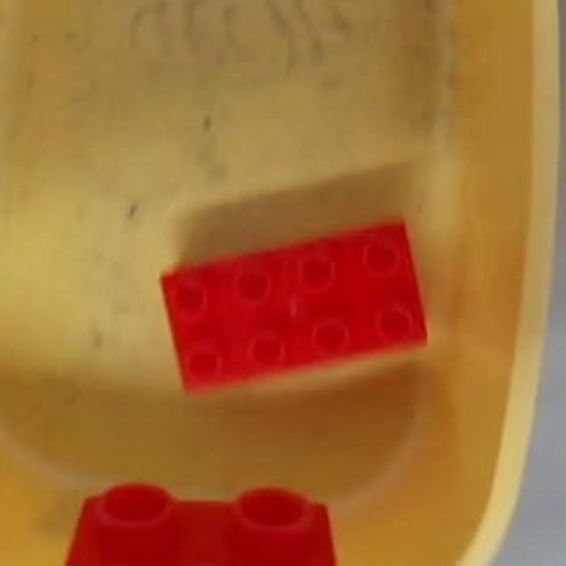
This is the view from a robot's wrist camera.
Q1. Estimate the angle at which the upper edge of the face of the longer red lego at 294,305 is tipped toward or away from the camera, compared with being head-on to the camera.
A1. 3° toward

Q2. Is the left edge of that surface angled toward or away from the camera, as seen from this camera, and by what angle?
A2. 4° away

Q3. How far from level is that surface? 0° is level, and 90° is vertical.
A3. 2°

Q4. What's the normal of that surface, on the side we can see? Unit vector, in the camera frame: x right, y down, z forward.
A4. [-0.08, 0.02, -1.00]

